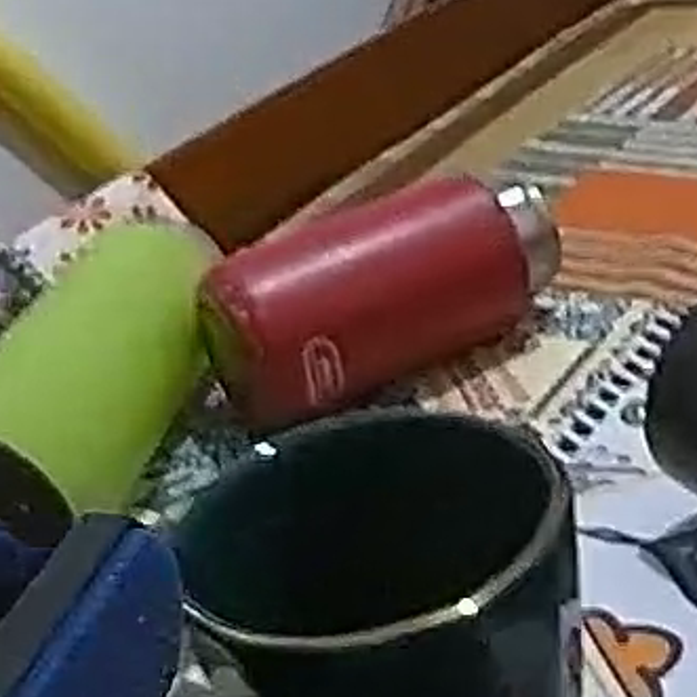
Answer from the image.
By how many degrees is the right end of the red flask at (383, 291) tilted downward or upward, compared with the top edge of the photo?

Upward by 22 degrees

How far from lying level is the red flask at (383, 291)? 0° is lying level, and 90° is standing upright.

1 degree

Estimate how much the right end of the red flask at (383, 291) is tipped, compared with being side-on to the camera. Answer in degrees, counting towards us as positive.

-22

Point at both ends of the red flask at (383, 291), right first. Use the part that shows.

(555, 223) and (211, 359)

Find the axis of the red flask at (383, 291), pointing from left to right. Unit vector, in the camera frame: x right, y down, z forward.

[0.88, -0.36, 0.32]

